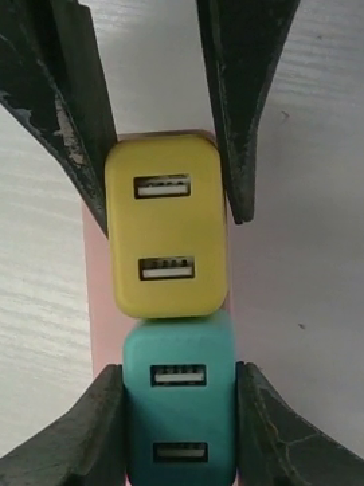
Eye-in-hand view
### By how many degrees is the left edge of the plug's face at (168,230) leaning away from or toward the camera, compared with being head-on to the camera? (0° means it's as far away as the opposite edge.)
5° away

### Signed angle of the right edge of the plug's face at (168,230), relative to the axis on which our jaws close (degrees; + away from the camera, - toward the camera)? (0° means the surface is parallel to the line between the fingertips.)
-3

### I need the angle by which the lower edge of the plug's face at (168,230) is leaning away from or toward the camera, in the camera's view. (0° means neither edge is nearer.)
0°

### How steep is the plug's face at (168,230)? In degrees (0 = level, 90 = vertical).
3°

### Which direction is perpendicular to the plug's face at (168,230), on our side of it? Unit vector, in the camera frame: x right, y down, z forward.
x=-0.06, y=0.03, z=-1.00

